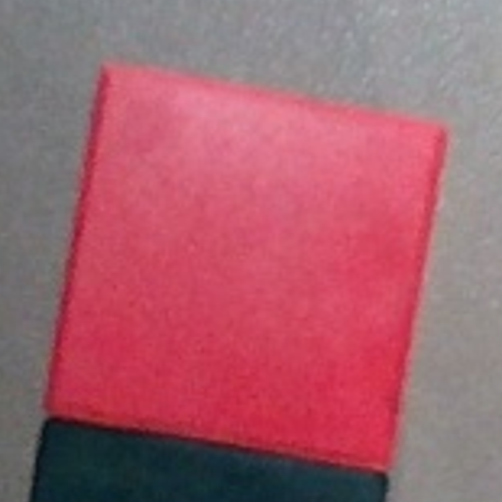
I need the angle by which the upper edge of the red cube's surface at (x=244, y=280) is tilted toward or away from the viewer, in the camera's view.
away from the viewer by 6 degrees
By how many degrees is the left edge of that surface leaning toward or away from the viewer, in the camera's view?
away from the viewer by 1 degree
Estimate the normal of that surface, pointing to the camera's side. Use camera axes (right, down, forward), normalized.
x=-0.01, y=-0.12, z=-0.99
